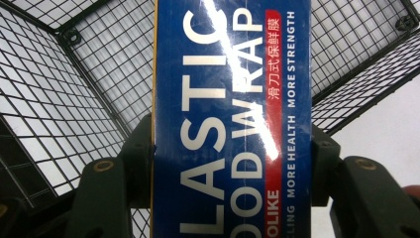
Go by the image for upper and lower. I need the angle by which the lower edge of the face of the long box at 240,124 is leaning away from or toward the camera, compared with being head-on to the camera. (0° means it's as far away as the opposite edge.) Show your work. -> Normal (right, down, forward): x=-0.01, y=-0.07, z=-1.00
Result: Toward the camera by 3°.
